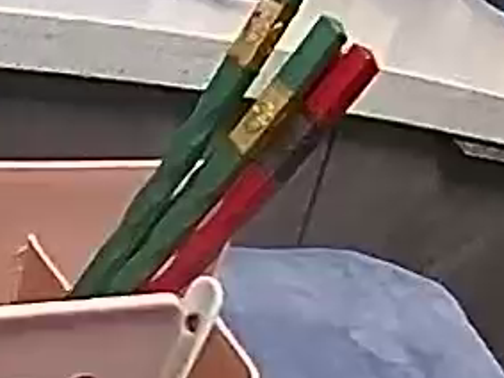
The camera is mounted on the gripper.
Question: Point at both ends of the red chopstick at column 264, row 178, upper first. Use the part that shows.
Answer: column 371, row 54 and column 151, row 300

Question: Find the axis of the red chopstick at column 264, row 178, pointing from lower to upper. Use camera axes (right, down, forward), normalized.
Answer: x=0.69, y=-0.70, z=-0.16

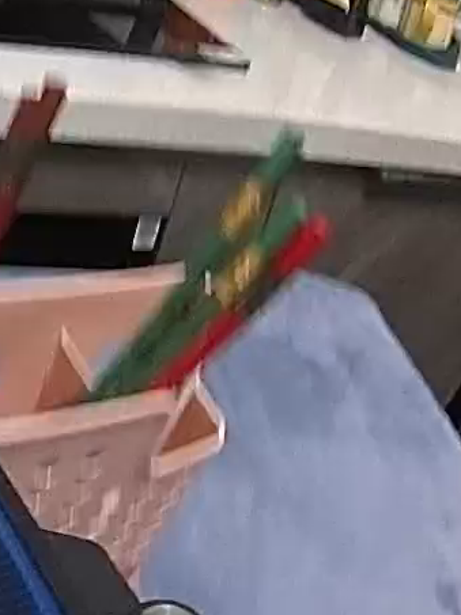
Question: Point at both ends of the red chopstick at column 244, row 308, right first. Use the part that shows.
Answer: column 328, row 220 and column 155, row 392

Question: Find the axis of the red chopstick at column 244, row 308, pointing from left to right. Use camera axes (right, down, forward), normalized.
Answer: x=0.71, y=-0.65, z=-0.26

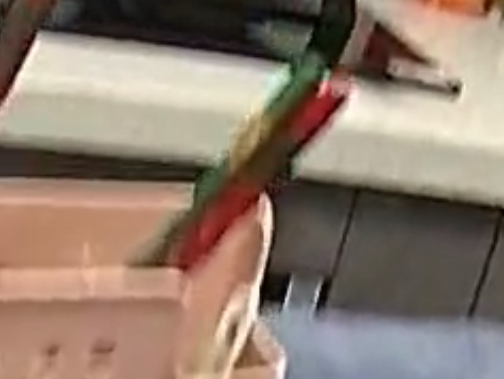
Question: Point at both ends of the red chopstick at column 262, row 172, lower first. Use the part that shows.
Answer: column 175, row 269 and column 349, row 76

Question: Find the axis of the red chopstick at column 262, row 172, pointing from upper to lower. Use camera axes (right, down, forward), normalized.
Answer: x=-0.65, y=0.73, z=0.20

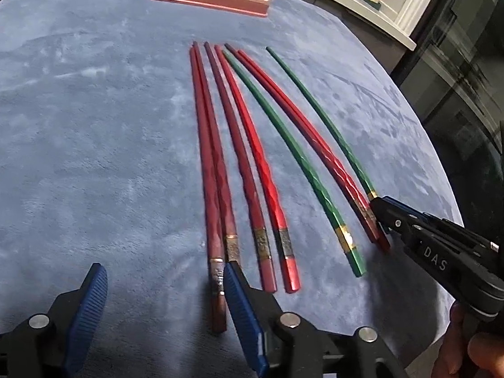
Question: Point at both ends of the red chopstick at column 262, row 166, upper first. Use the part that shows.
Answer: column 215, row 45 and column 294, row 291

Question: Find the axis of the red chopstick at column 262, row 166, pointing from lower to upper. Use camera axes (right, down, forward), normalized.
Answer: x=-0.23, y=-0.87, z=0.44

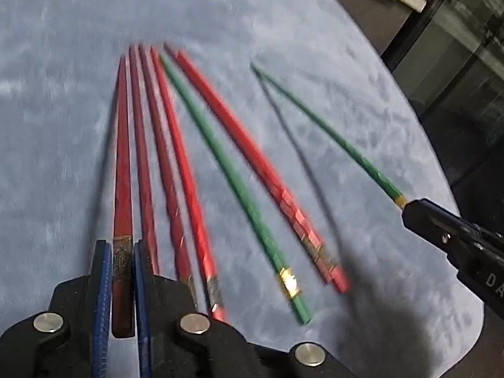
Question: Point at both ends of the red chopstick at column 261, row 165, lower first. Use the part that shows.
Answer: column 343, row 294 and column 168, row 43

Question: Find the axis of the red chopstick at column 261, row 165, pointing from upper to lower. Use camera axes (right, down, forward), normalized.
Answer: x=0.56, y=0.81, z=-0.19

